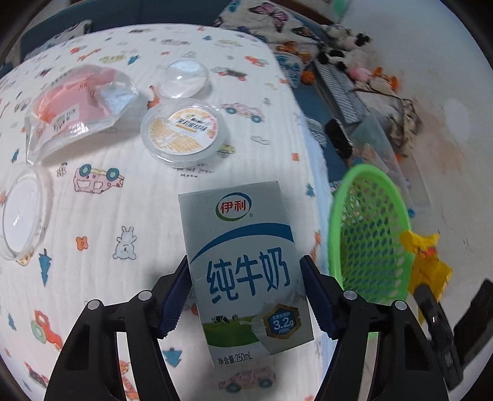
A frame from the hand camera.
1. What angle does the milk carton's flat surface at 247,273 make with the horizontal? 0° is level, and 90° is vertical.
12 degrees
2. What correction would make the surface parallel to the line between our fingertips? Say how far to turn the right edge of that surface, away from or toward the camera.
turn it toward the camera by 8 degrees
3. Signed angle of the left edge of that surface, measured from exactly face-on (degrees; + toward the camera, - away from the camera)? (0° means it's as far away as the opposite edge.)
9
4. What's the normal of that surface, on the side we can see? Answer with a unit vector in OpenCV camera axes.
[0.15, -0.35, -0.92]
